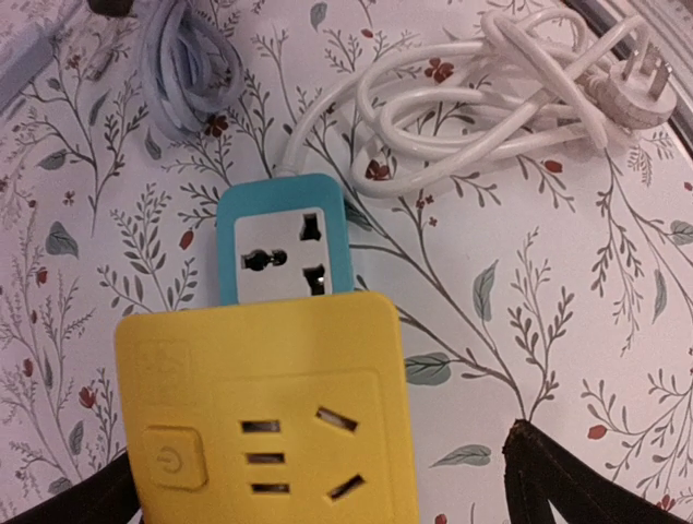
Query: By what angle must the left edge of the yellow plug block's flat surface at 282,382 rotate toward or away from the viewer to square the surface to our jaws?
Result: turn it toward the viewer by 3 deg
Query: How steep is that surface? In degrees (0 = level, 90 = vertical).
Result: 3 deg
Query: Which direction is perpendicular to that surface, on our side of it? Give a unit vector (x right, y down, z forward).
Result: [-0.06, -0.15, -0.99]
